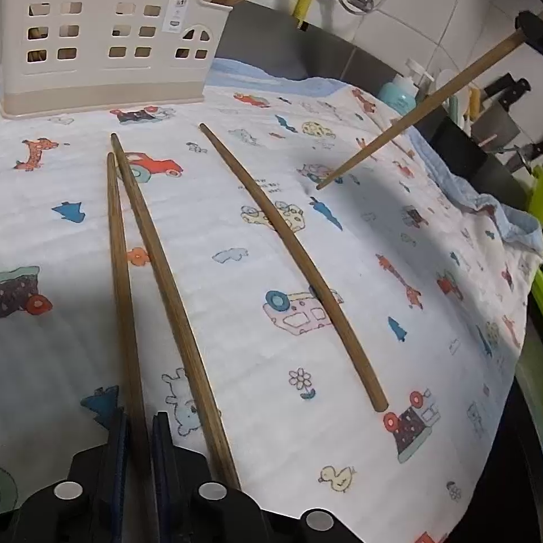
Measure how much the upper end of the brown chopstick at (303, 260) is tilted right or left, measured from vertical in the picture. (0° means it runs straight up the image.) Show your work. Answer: Ends: upper (199, 125); lower (383, 411)
Result: 33° left
